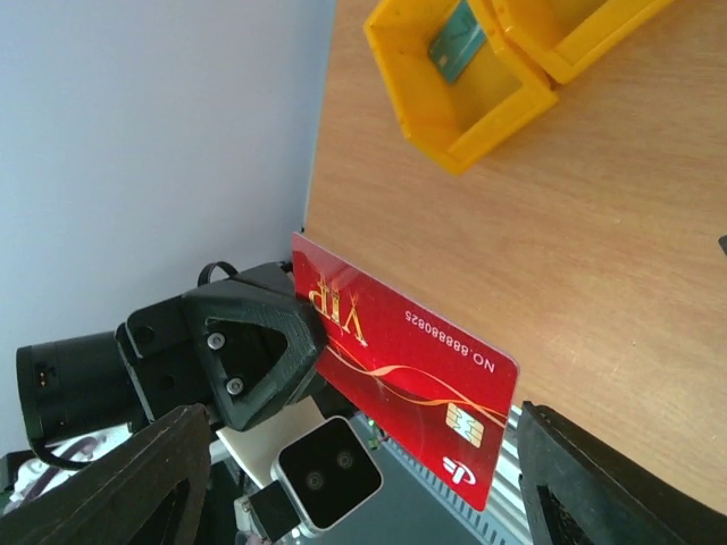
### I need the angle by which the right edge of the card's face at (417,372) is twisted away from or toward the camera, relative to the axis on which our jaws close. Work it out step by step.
Normal (right, down, forward): [-0.77, 0.28, -0.57]
Line between the fingertips: [1.00, 0.00, 0.00]
Result: Toward the camera by 50°.

